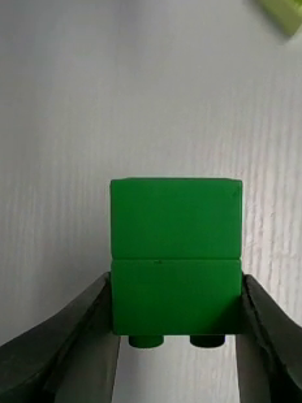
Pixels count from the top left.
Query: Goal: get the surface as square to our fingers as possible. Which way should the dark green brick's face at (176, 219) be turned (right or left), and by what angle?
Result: Turn it 4° left
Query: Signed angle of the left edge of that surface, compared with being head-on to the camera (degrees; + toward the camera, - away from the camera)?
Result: 0
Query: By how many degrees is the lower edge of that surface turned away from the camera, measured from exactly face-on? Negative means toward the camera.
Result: 6
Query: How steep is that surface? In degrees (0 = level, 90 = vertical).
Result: 14°
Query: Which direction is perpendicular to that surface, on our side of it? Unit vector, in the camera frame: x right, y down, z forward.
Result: [-0.04, 0.07, -1.00]
